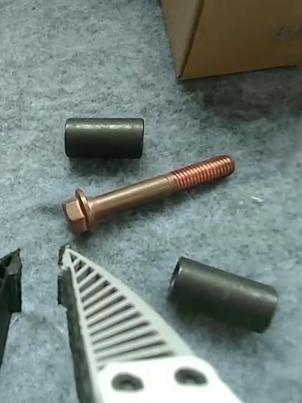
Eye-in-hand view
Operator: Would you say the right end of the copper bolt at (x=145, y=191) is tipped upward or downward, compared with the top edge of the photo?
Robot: Up.
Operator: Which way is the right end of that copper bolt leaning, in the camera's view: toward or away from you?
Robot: Away.
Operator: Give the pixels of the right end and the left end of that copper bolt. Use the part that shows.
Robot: (x=233, y=161) and (x=66, y=218)
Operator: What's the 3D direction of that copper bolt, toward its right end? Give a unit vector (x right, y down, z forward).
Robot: [0.89, -0.32, 0.33]
